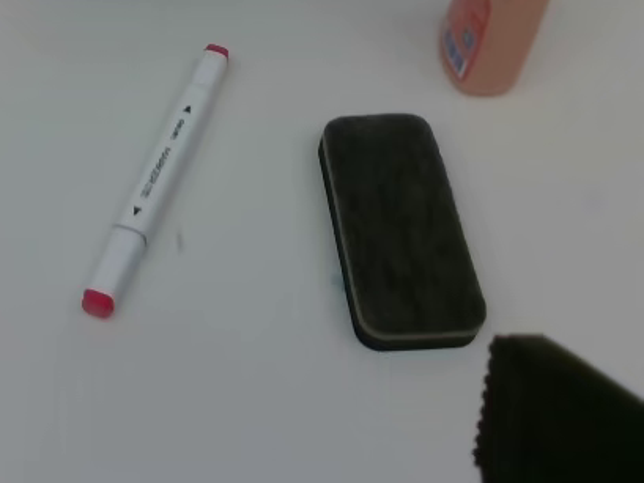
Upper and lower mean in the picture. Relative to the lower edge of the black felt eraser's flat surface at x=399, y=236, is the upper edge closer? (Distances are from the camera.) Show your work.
Normal (right, down, forward): [0.15, -0.50, -0.85]
Result: nope

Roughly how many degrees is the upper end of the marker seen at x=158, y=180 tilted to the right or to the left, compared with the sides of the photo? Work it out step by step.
Ends: upper x=223, y=47; lower x=92, y=315
Result: 26 degrees right

